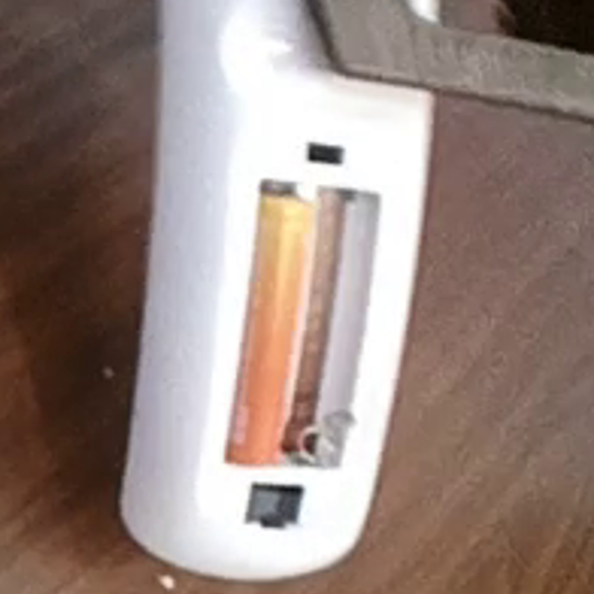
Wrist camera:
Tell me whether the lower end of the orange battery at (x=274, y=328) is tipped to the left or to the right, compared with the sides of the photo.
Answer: Left
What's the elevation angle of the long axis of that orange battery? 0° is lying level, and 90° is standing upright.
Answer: 31 deg
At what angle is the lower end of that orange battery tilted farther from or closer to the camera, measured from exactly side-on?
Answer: Farther by 12 deg
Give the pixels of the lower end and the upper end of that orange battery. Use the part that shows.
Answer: (x=250, y=467) and (x=291, y=187)
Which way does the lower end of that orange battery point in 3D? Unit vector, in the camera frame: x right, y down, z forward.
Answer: x=-0.16, y=0.97, z=0.17
